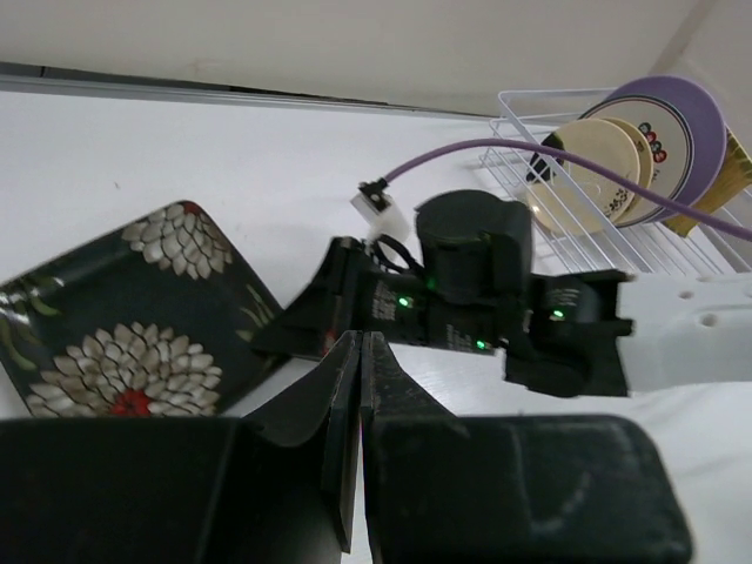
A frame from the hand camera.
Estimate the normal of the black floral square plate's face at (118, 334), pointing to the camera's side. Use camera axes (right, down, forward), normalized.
(0.33, -0.46, -0.82)
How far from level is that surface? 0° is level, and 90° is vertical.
8 deg
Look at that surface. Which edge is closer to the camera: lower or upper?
lower
